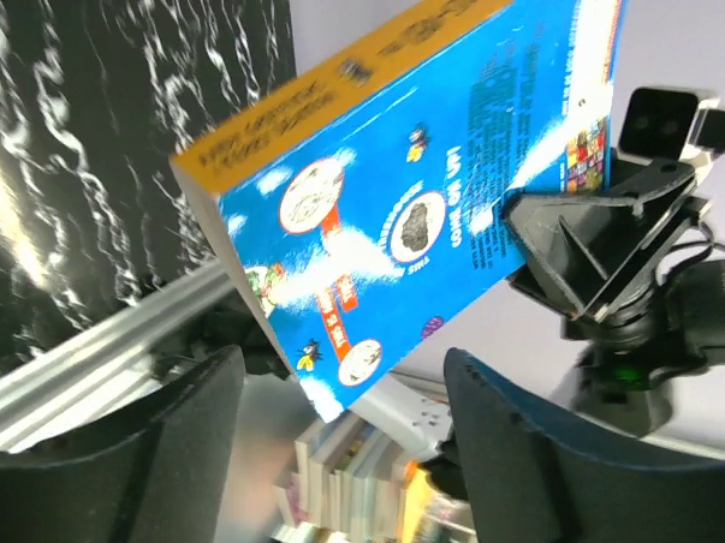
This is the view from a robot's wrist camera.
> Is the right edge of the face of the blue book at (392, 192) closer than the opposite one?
no
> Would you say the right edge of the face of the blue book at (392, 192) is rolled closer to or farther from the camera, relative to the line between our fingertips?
farther
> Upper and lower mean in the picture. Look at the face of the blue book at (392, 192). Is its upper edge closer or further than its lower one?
closer
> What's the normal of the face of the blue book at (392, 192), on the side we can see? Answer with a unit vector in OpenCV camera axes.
[0.58, 0.49, -0.65]
